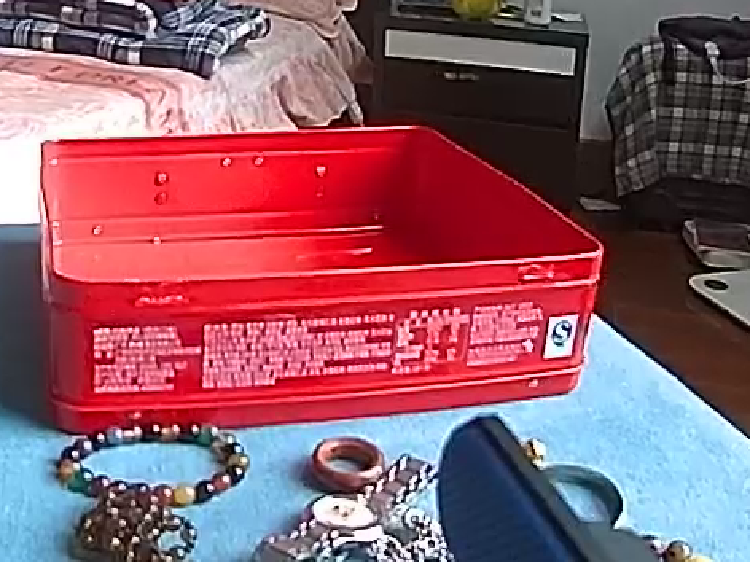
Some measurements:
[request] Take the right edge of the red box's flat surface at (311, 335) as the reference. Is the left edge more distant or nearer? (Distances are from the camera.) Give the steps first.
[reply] Normal (right, down, forward): x=0.33, y=0.37, z=-0.87
Result: Nearer.
